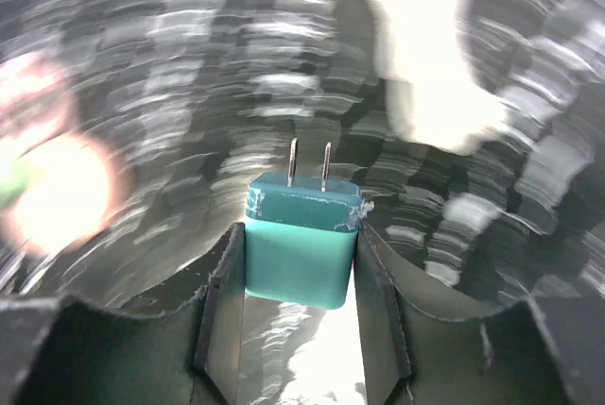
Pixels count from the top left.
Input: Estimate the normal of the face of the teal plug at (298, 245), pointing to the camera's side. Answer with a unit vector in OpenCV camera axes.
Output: (-0.14, 0.24, -0.96)
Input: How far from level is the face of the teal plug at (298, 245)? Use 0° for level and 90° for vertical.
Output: 17°.
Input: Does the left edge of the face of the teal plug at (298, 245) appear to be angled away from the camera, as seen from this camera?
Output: Yes.
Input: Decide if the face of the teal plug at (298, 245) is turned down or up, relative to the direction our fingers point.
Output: Up.
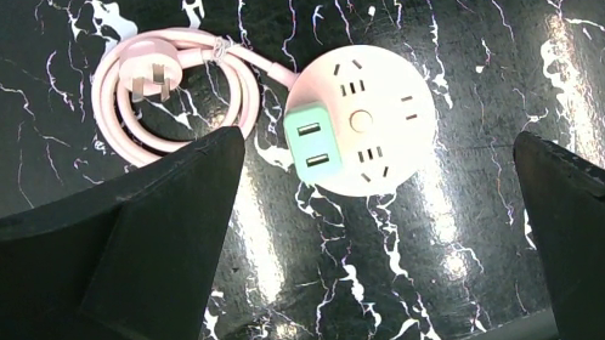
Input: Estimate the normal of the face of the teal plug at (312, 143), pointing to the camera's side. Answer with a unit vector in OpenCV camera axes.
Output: (-0.05, 0.20, -0.98)
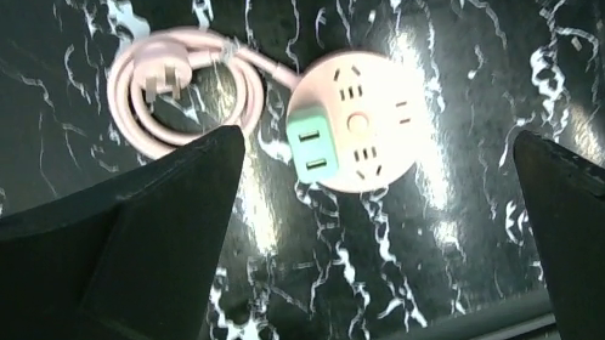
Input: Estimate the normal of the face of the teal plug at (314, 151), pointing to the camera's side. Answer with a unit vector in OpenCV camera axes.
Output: (-0.05, 0.31, -0.95)
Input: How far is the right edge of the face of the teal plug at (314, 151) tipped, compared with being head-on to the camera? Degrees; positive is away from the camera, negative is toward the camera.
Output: -2
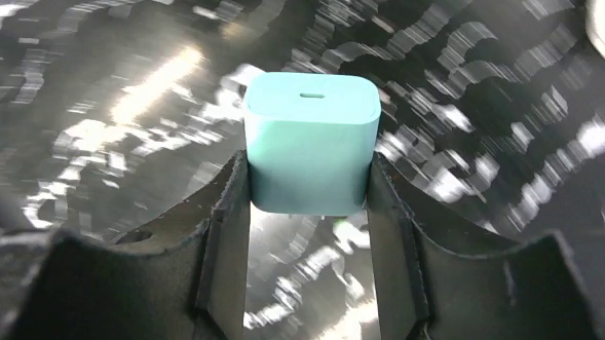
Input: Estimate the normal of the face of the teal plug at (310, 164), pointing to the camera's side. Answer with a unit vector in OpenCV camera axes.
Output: (-0.06, 0.69, -0.72)
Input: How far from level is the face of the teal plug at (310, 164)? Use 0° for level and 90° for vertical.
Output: 34°.
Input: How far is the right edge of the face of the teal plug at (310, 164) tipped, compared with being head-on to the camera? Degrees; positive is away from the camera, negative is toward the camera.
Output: -3
